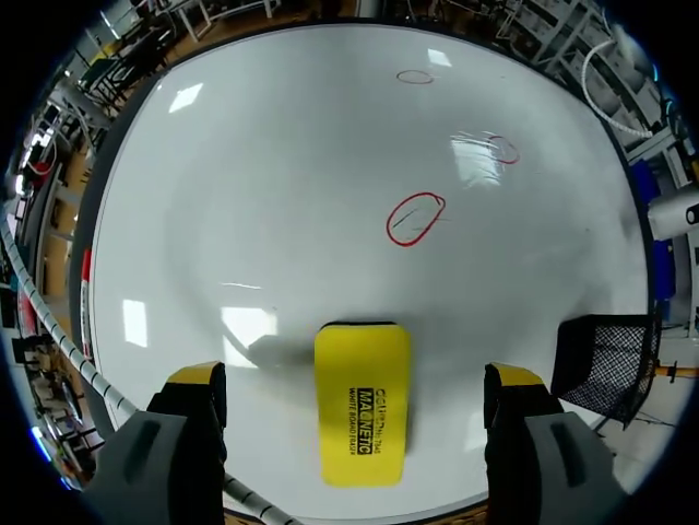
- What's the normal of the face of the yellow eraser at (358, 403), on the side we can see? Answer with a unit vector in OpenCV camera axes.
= (-0.01, -0.18, -0.98)
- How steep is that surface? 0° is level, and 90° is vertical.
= 2°
